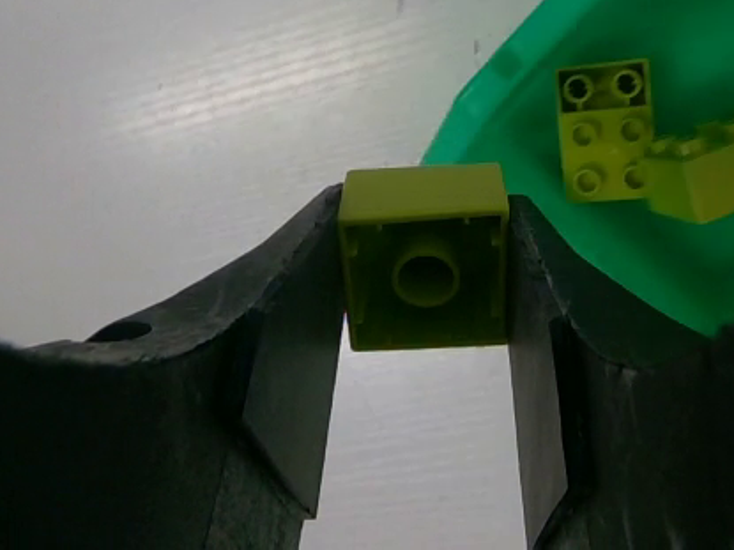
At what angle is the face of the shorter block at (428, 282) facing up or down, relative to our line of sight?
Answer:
30 degrees down
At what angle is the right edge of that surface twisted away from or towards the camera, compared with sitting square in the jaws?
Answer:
1 degree towards
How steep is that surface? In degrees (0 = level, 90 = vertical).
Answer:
13 degrees
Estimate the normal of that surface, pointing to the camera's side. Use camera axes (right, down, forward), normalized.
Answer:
(-0.14, 0.48, -0.86)
